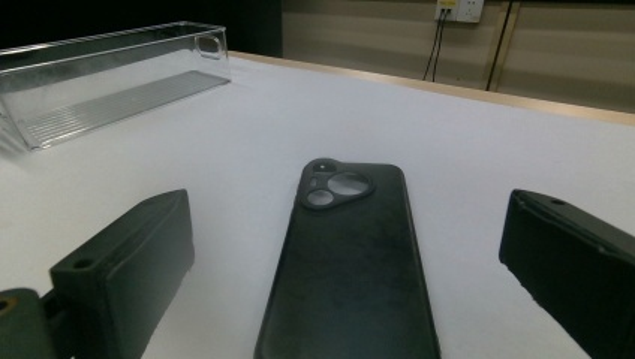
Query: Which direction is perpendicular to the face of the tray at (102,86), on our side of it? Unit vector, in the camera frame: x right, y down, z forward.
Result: [0.79, 0.38, -0.48]
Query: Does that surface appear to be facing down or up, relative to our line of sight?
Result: Down
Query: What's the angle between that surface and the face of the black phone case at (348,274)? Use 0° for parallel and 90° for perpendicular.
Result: 87°
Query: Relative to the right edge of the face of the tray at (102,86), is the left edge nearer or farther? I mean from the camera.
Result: Nearer
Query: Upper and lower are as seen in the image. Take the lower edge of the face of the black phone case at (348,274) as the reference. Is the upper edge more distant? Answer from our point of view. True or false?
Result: True
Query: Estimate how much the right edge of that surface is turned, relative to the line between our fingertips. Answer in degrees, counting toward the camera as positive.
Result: 2
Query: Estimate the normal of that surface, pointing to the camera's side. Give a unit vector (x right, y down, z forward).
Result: [-0.02, -0.82, -0.57]
